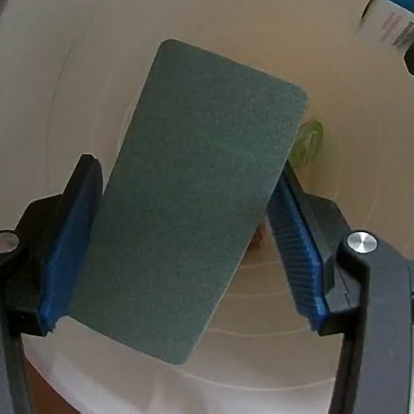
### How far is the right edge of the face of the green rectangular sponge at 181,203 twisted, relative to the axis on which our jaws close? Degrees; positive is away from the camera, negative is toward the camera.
-7

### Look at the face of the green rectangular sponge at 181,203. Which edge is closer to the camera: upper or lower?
the upper edge

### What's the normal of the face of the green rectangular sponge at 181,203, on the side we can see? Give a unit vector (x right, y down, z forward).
(-0.05, 0.24, -0.97)

